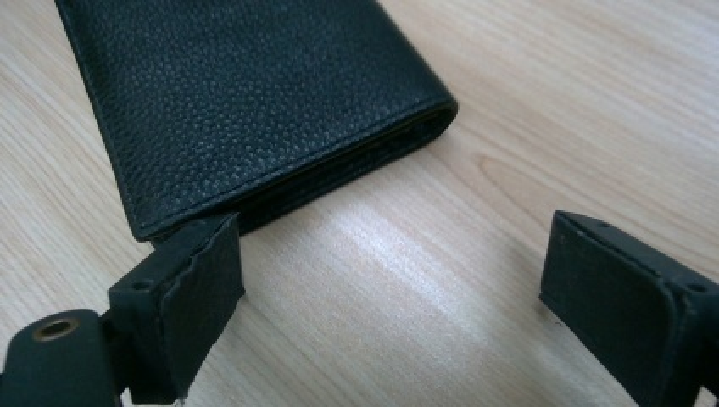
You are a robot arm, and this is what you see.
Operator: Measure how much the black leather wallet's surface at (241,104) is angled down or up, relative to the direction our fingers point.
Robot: 40 degrees up
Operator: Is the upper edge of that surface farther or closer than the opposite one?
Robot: farther
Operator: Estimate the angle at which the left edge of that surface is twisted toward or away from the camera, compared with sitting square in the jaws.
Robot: 2 degrees away
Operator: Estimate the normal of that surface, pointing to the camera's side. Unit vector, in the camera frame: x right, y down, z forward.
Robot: x=-0.02, y=-0.37, z=-0.93
